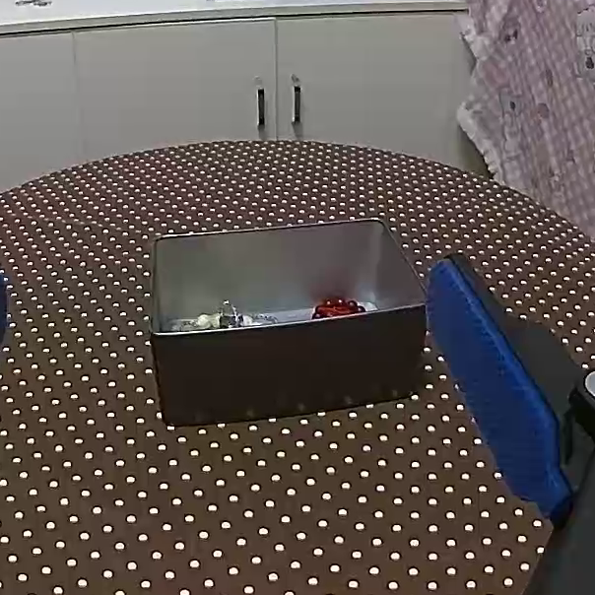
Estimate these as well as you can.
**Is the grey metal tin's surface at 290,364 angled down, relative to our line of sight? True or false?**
True.

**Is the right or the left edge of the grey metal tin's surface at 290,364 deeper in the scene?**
Right.

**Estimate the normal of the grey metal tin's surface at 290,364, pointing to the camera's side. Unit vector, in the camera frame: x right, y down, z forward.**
[0.20, 0.59, -0.78]

